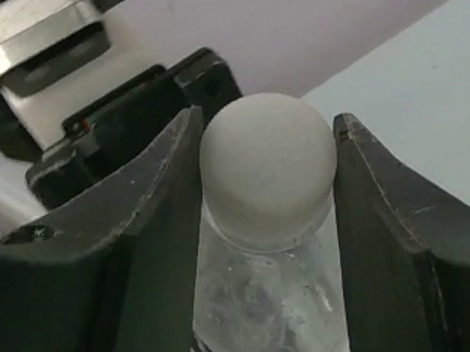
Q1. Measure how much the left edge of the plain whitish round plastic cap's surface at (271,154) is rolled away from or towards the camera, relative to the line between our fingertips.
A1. Towards by 2 degrees.

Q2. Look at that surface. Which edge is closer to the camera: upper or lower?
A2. Lower.

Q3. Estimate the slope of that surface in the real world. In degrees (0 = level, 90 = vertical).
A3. 38 degrees.

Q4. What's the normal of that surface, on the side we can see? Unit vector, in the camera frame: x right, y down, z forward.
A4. [-0.03, -0.27, -0.96]

